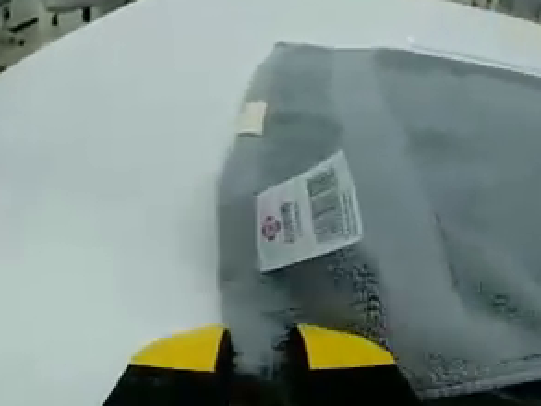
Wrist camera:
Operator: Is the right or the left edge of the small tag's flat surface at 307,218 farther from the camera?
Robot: left
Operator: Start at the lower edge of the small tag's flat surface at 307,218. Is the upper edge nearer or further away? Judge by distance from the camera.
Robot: further away
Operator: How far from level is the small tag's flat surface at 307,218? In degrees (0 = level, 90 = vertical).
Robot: 37°
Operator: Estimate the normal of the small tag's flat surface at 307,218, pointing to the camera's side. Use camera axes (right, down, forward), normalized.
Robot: x=-0.53, y=-0.53, z=-0.66
